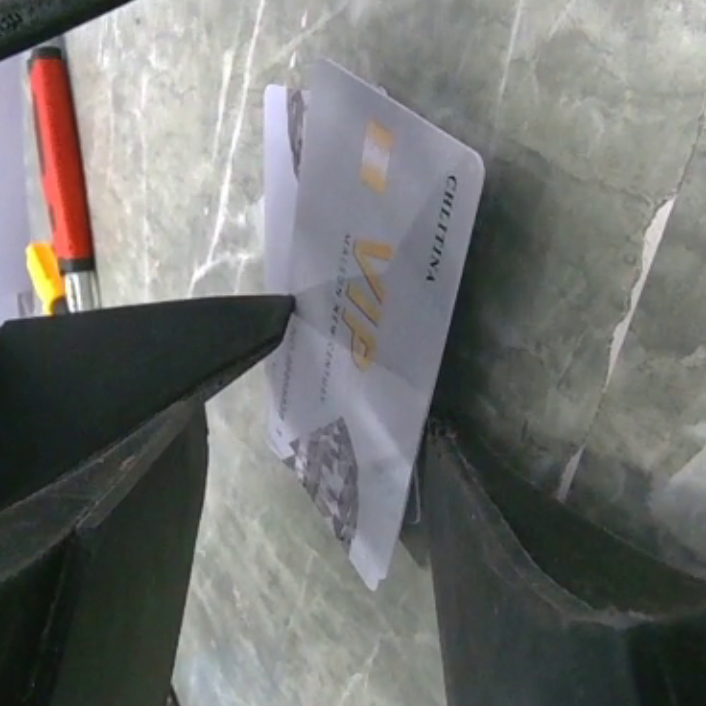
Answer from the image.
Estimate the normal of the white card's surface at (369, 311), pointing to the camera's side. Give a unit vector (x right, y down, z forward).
[-0.86, 0.17, -0.48]
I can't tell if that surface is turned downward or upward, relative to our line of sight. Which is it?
Downward.
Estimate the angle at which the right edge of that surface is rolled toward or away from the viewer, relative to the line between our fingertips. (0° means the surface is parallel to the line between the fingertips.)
Toward the viewer by 60°.
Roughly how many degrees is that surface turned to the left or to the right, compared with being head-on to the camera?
To the left by 60°.
